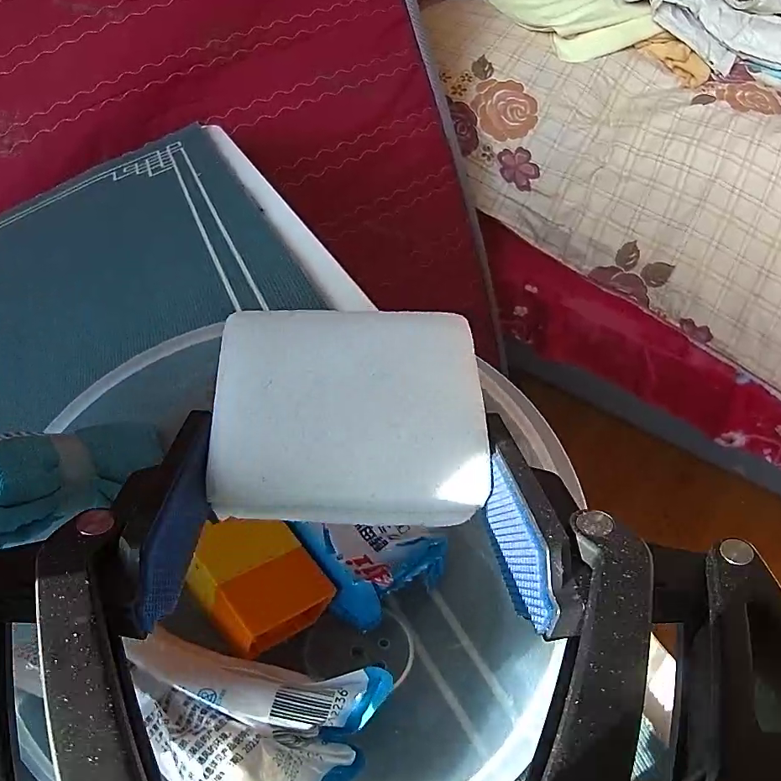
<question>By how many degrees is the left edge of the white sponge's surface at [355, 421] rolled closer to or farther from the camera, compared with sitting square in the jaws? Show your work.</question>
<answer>Normal (right, down, forward): (0.10, -0.36, -0.93)
Line between the fingertips: (0.99, -0.01, 0.10)
Result: 0°</answer>
